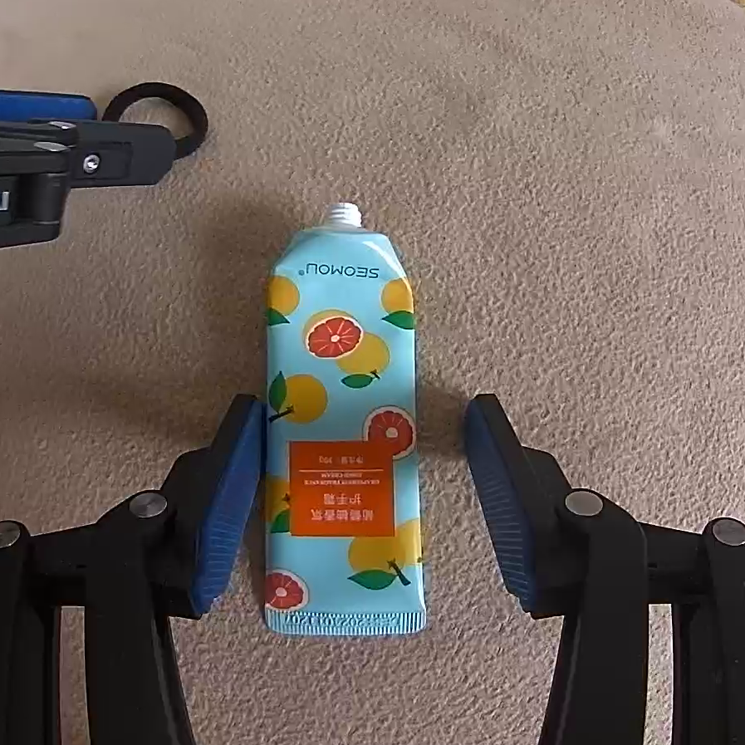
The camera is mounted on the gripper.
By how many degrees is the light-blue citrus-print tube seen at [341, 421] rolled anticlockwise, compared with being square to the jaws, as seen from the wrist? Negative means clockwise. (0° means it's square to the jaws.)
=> 3
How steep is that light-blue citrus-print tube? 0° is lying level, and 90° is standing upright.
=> 10 deg
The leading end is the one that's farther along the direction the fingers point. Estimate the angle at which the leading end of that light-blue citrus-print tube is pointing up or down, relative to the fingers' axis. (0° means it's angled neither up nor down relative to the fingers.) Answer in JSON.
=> {"direction": "up", "degrees": 60}
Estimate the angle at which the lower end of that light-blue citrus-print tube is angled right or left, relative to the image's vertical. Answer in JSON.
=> {"direction": "right", "degrees": 3}
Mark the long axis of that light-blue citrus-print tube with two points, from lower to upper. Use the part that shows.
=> [353, 636] and [333, 204]
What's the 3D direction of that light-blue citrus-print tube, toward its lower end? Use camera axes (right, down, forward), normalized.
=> [0.05, 1.00, -0.08]
